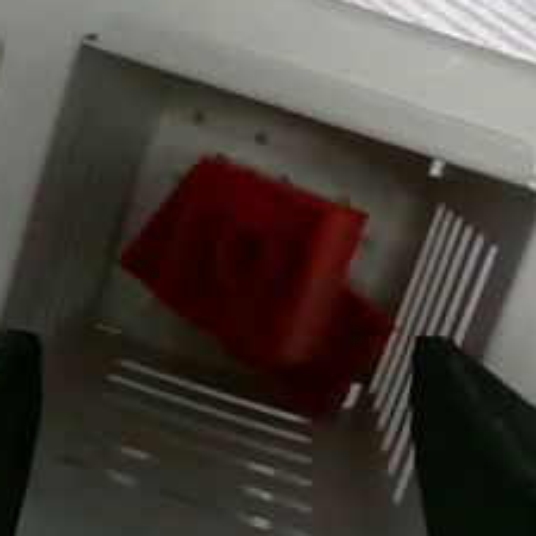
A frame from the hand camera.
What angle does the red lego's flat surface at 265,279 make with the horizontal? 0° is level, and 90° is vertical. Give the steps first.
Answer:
Normal (right, down, forward): x=-0.39, y=-0.04, z=-0.92
Up: x=-0.05, y=0.18, z=-0.98
Result: 23 degrees
